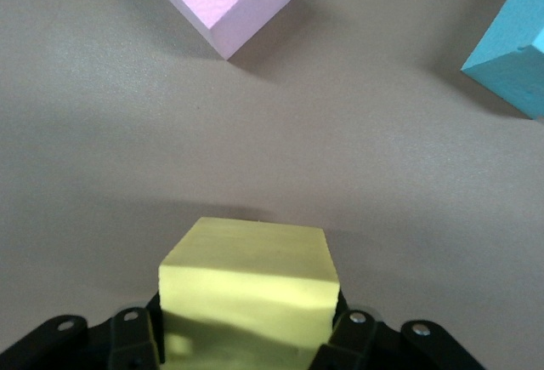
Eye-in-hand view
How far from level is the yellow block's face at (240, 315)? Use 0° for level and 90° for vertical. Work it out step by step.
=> Normal (right, down, forward): (-0.02, 0.19, -0.98)
Up: (0.01, 0.11, -0.99)
Result: 5 degrees.
